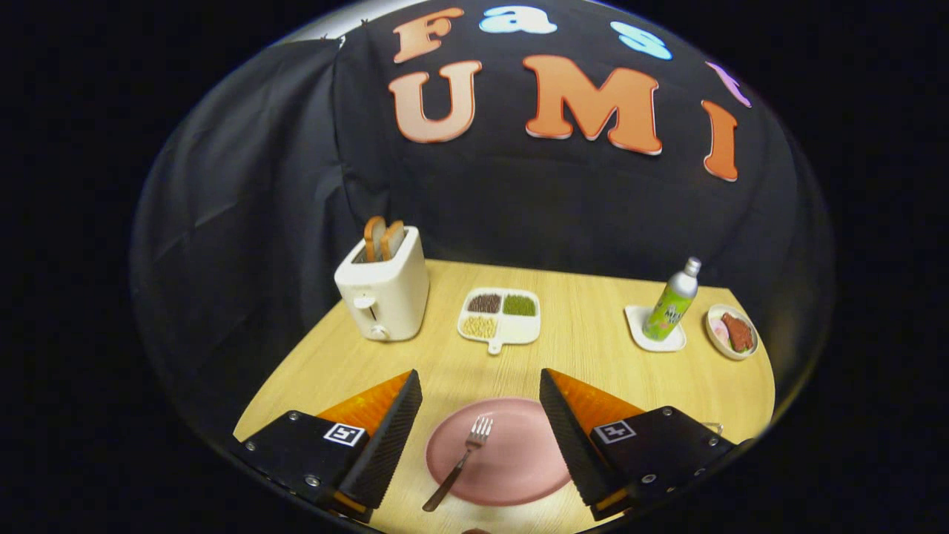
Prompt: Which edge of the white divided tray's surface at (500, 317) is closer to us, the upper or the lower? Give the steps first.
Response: Normal (right, down, forward): [-0.06, -0.88, -0.47]
Result: lower

